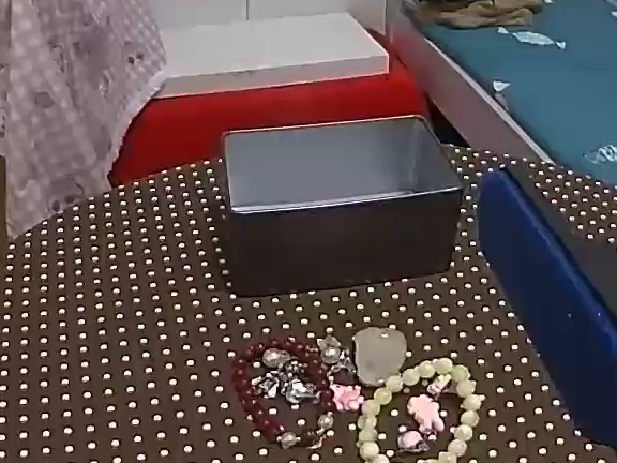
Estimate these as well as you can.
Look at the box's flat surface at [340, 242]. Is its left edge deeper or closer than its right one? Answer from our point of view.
closer
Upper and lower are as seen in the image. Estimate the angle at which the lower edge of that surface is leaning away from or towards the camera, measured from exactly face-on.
away from the camera by 40 degrees
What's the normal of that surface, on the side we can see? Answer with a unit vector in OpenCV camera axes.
x=0.16, y=0.62, z=-0.77
